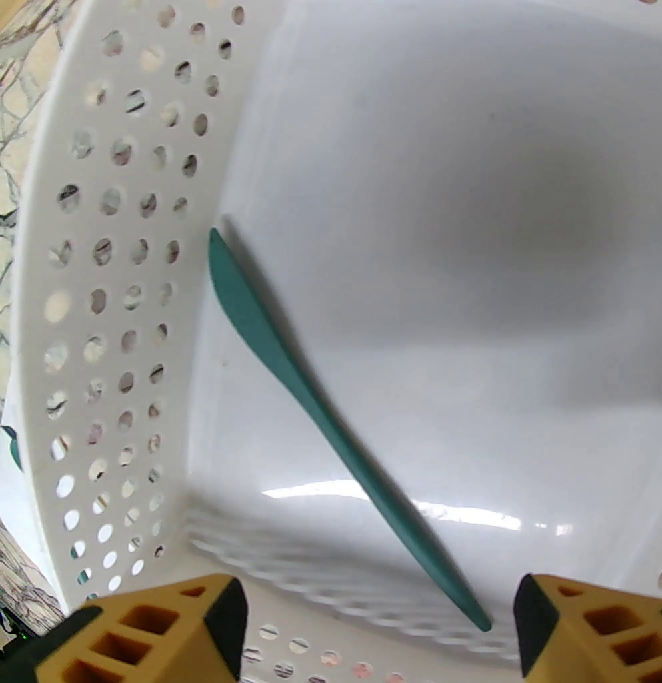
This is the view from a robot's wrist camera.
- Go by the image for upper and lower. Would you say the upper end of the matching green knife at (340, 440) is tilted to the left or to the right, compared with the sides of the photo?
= To the left.
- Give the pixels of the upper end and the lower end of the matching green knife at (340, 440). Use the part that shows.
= (200, 237) and (494, 626)
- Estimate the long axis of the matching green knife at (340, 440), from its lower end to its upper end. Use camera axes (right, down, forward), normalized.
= (-0.58, -0.81, 0.08)
